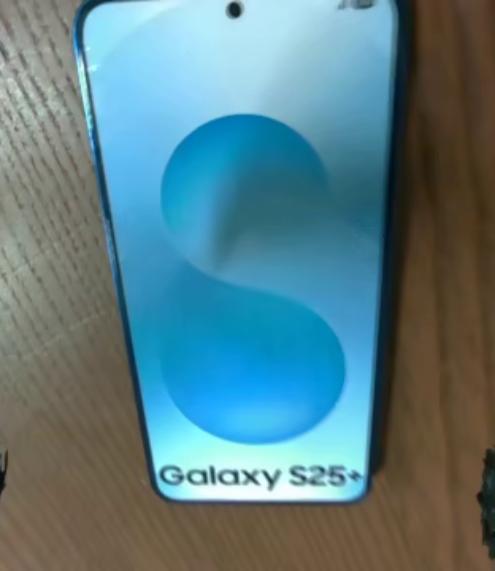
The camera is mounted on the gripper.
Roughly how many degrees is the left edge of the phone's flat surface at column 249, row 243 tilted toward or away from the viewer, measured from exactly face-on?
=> 1 deg away
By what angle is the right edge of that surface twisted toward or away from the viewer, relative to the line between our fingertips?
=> 1 deg toward
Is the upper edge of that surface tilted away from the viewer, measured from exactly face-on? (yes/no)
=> No
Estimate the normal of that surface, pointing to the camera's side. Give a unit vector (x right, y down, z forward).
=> x=-0.01, y=0.42, z=-0.91
